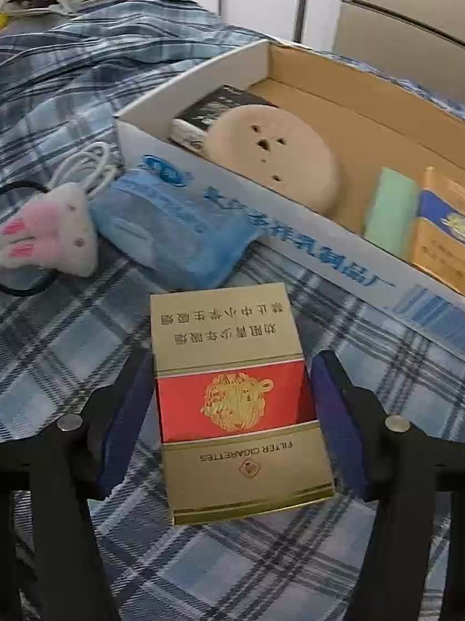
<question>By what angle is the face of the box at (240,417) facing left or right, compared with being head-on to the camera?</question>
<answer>5° right</answer>
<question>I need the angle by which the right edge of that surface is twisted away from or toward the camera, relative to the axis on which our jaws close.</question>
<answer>3° away</answer>
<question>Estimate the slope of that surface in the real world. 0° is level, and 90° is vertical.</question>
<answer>2°</answer>
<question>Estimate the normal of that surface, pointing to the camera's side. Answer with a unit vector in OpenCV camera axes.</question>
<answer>(0.07, -0.39, -0.92)</answer>
